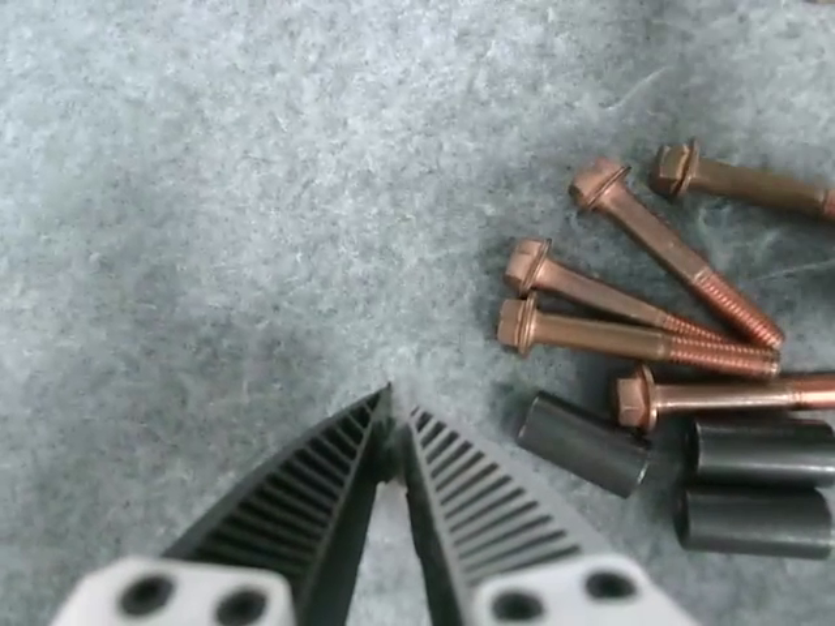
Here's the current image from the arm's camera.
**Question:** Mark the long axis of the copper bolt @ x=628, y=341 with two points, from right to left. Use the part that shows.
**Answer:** x=778, y=366 and x=499, y=320

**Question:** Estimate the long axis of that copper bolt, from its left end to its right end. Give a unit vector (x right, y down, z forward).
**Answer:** [0.95, 0.16, -0.28]

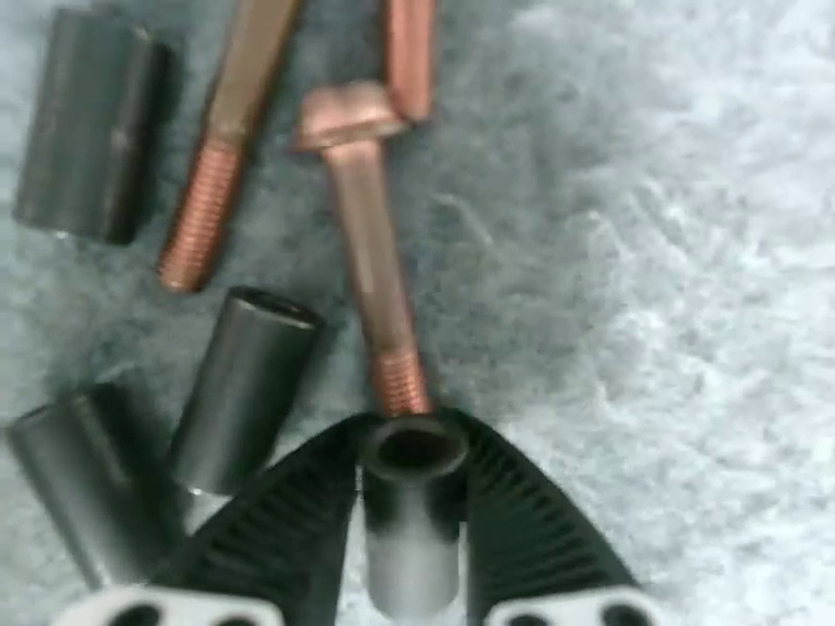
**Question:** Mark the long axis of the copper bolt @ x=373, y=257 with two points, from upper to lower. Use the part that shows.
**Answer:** x=335, y=86 and x=408, y=416

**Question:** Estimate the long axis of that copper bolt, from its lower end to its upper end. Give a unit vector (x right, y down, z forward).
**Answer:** [-0.19, -0.95, -0.24]

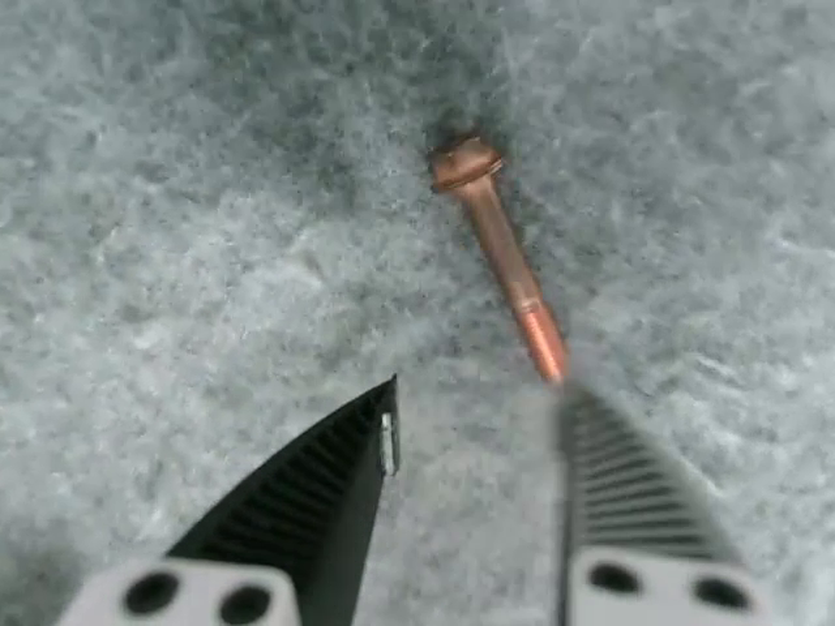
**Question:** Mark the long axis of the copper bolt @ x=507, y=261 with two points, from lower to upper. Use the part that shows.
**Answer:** x=562, y=380 and x=453, y=141

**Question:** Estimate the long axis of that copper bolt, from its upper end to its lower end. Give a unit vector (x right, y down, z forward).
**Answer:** [0.44, 0.83, 0.33]

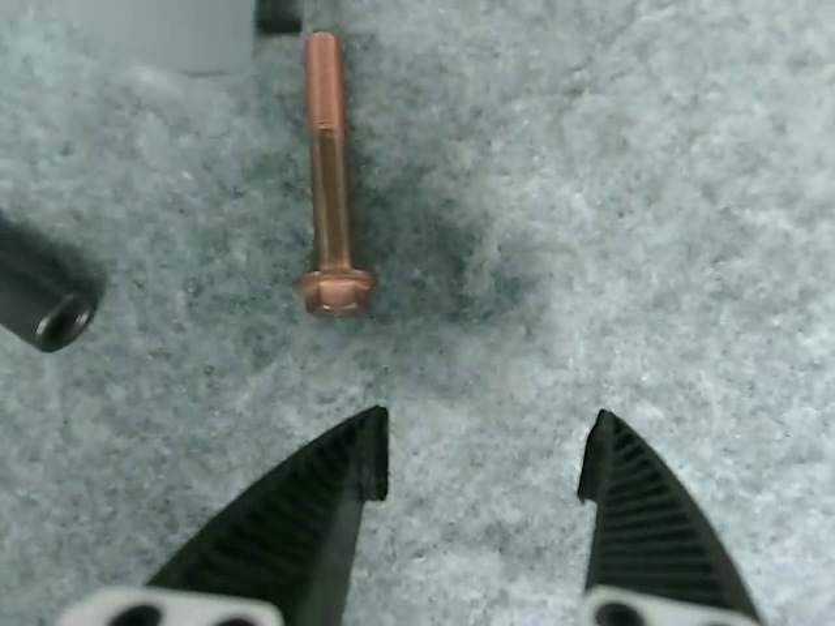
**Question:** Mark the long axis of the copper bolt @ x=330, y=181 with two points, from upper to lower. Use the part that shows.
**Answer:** x=322, y=32 and x=337, y=315

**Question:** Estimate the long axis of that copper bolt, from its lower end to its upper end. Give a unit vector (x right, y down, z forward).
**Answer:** [-0.07, -0.99, 0.13]

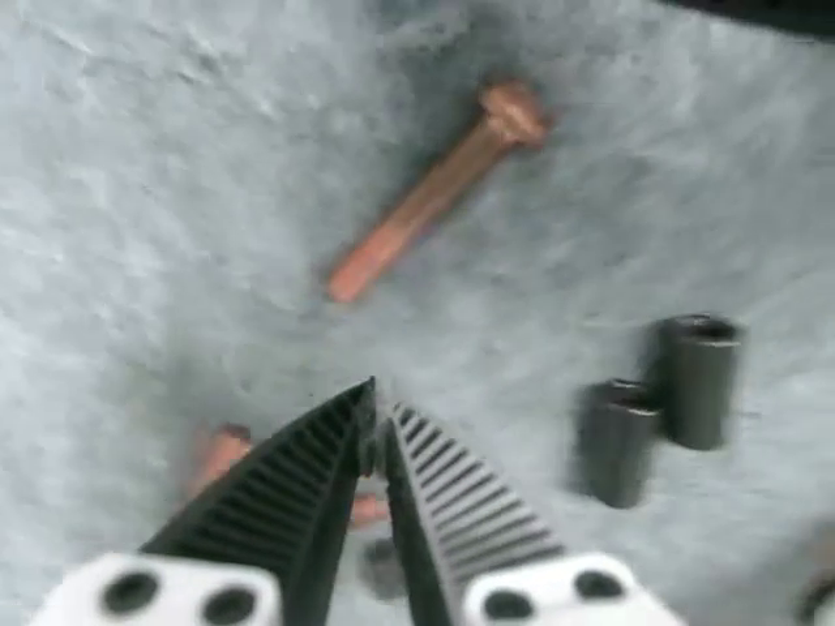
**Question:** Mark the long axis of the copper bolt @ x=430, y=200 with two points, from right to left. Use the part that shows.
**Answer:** x=535, y=95 and x=332, y=297

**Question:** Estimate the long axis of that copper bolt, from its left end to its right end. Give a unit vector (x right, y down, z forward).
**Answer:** [0.70, -0.64, -0.33]

